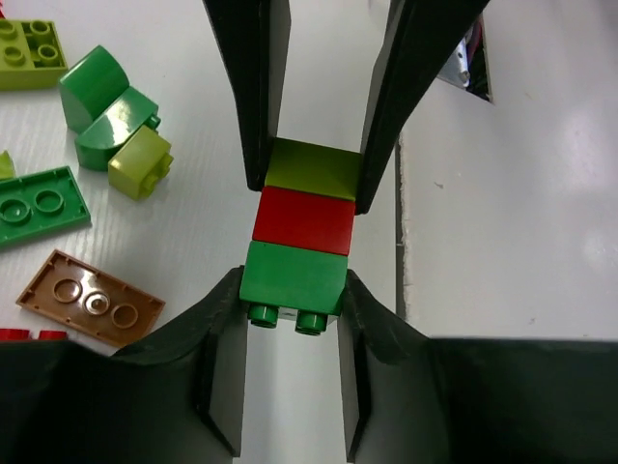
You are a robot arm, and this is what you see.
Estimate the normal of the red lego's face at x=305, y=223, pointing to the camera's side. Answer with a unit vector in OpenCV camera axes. [0.05, -0.26, -0.96]
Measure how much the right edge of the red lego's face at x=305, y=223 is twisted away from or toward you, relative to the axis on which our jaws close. away by 4 deg
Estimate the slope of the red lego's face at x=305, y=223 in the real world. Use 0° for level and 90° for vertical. 22 deg
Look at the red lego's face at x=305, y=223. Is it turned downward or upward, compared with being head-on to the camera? up
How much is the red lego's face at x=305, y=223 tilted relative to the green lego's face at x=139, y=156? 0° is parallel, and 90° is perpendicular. 23 deg
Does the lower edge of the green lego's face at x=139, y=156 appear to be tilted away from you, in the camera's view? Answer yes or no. no
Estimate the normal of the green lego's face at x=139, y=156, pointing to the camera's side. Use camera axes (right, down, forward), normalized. [0.43, -0.22, -0.87]
